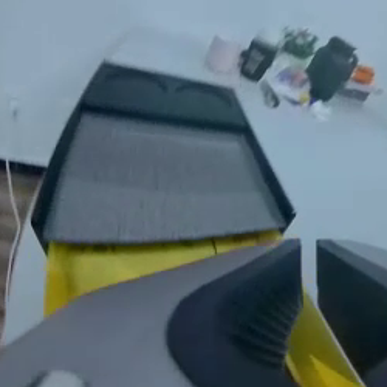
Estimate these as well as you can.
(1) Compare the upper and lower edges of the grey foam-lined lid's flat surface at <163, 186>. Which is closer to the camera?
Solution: The lower edge
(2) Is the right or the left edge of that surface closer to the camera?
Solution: The left edge
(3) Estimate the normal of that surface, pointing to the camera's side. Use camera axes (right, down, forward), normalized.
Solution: (0.18, -0.63, -0.76)
